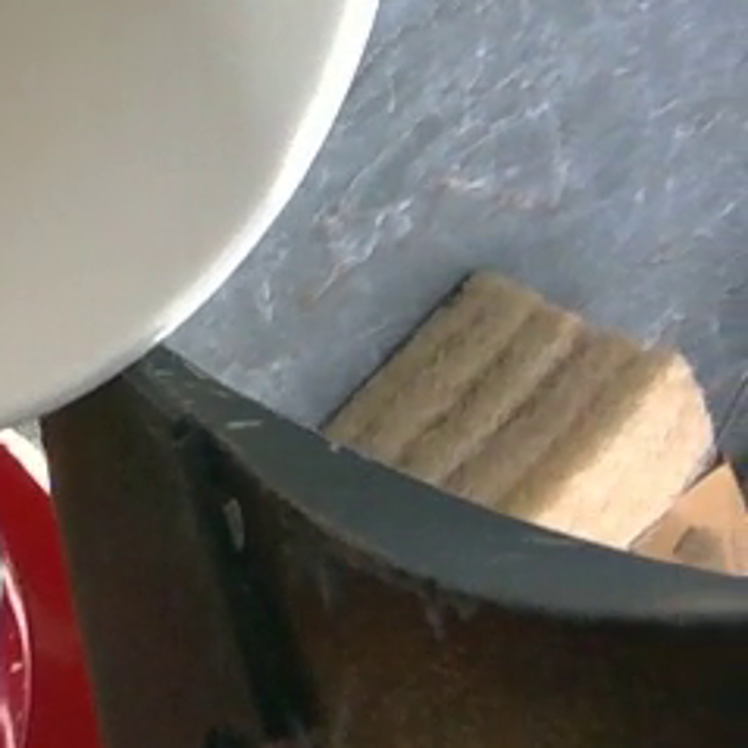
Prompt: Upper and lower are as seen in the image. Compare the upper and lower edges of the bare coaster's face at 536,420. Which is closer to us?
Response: The lower edge

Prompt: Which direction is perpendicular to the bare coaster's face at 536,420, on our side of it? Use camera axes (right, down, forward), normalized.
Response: (-0.13, -0.47, -0.87)

